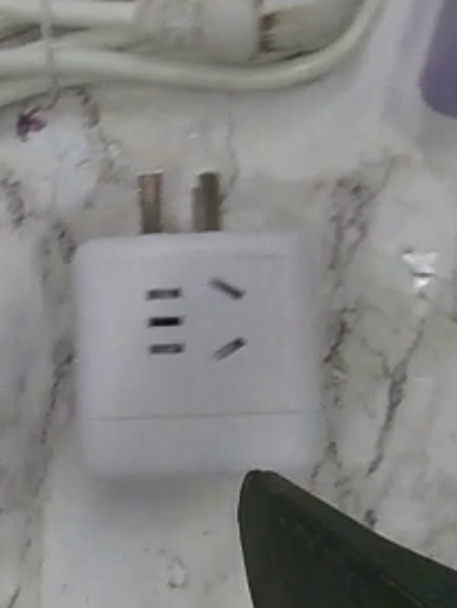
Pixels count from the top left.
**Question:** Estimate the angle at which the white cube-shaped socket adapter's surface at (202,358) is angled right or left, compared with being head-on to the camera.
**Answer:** right by 5 deg

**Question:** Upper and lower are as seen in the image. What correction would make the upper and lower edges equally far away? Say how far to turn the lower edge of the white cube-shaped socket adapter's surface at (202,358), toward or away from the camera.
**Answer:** turn it away from the camera by 2 deg

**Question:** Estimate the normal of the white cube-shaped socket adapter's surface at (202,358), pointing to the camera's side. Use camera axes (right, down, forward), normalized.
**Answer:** (0.11, -0.10, -0.99)

